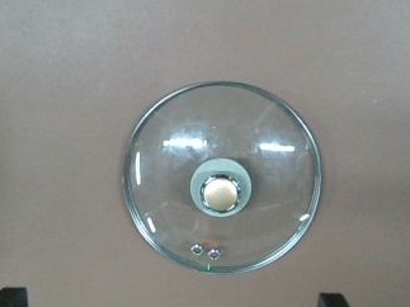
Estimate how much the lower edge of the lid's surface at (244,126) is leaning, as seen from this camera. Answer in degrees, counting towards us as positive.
-6
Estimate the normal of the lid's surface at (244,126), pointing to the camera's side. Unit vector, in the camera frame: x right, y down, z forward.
(-0.06, 0.17, -0.98)
